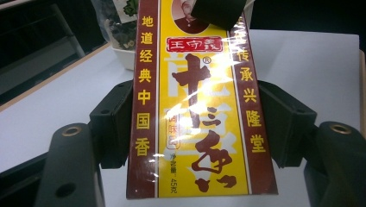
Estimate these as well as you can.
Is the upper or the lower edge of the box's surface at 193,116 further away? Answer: upper
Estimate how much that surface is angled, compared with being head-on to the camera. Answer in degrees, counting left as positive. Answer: -4
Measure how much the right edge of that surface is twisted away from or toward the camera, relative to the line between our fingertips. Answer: 1° away
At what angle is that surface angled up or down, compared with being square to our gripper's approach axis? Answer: 37° up
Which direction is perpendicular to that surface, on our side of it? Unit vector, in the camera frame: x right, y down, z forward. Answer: (0.01, -0.33, -0.94)
